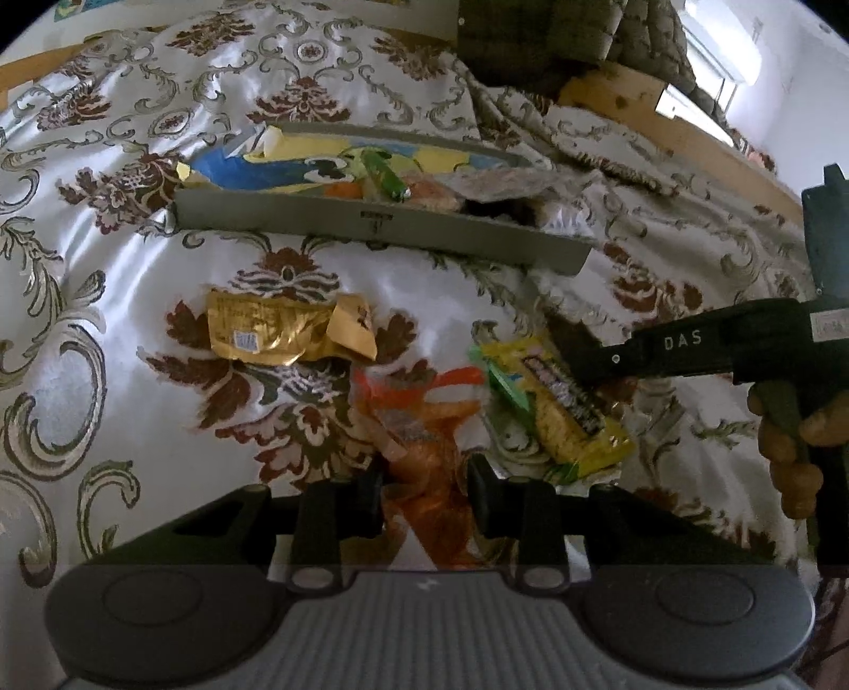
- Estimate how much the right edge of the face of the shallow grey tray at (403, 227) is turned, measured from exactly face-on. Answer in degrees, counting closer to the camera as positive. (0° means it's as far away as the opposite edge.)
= -1
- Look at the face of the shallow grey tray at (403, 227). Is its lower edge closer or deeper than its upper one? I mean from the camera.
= deeper
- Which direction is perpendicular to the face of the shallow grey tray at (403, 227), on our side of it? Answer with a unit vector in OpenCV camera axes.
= (0.05, 0.75, -0.66)
